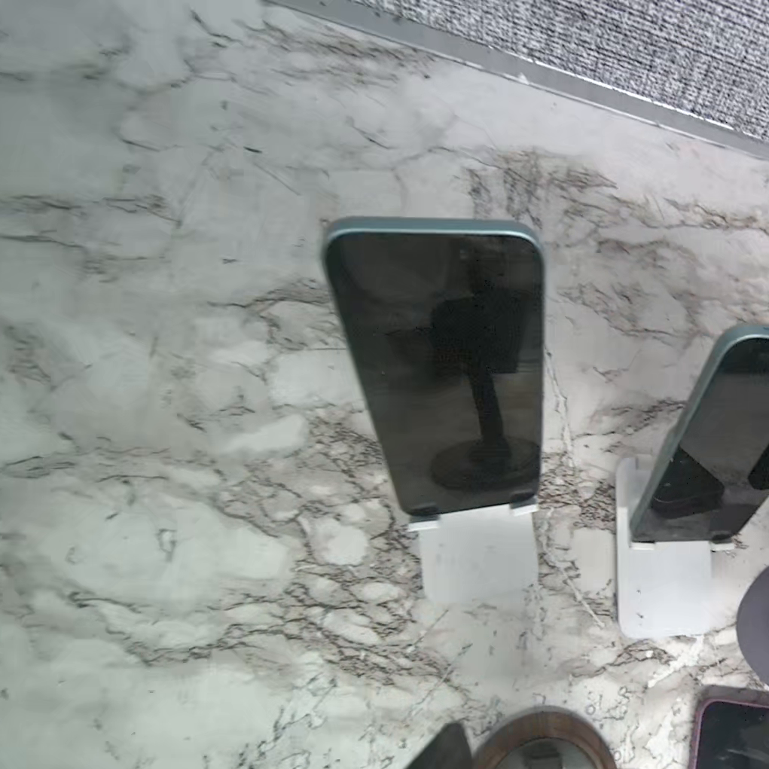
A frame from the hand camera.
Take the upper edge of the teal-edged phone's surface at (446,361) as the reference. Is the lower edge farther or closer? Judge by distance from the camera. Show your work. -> Normal (right, down, forward): [-0.02, 0.67, -0.74]
Result: farther
